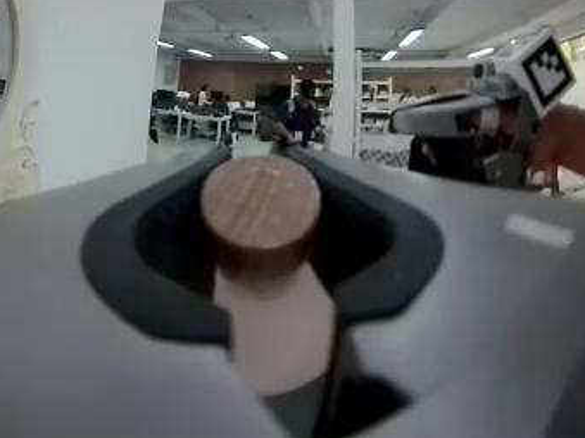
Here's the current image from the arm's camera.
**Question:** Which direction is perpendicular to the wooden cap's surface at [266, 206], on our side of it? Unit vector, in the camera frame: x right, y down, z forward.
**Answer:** [-0.01, -0.37, -0.93]

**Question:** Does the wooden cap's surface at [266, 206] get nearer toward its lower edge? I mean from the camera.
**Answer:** yep

